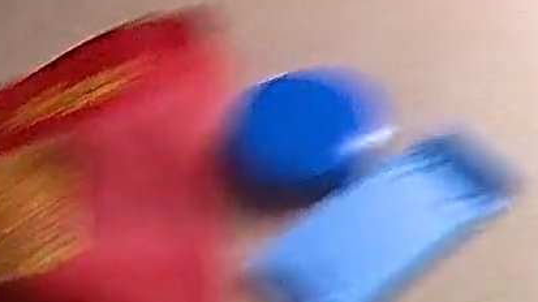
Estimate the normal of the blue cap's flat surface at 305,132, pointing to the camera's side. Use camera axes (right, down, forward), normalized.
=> (-0.04, -0.64, -0.76)
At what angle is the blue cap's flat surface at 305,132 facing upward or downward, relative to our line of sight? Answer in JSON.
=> {"direction": "up", "degrees": 41}
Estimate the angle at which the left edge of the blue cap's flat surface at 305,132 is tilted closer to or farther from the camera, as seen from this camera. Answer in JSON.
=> {"direction": "none", "degrees": 0}
